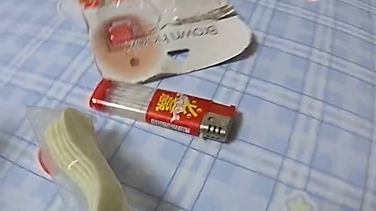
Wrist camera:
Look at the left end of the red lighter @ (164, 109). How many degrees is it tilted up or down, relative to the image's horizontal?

13° up.

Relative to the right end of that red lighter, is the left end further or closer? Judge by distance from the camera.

Further.

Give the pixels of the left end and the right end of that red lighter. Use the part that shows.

(90, 93) and (237, 127)

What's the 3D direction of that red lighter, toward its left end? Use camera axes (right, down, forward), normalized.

x=-0.94, y=-0.21, z=0.27

